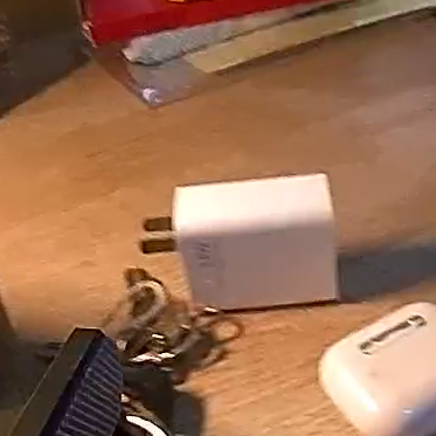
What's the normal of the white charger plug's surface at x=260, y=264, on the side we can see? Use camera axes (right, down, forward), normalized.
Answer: [-0.03, 0.59, -0.81]
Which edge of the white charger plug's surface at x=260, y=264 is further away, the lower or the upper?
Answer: Lower
